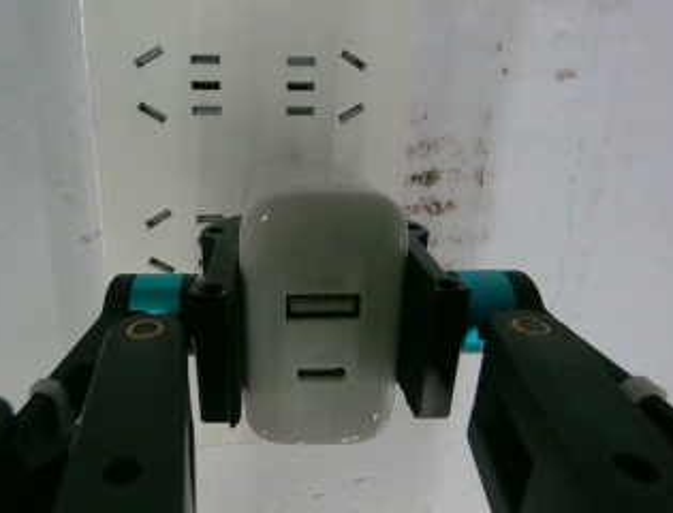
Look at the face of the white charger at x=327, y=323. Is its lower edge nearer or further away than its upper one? Further away.
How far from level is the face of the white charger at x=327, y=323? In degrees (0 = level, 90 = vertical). 6 deg.
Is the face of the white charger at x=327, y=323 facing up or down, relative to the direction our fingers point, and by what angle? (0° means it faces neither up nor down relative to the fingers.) 2 deg up.
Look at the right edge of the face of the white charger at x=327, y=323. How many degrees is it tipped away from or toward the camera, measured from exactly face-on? 10 deg away.
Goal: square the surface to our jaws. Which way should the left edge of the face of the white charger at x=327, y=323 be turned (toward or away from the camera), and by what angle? Turn it 2 deg away from the camera.
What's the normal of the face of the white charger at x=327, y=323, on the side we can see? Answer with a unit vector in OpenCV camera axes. x=0.18, y=0.27, z=-0.95
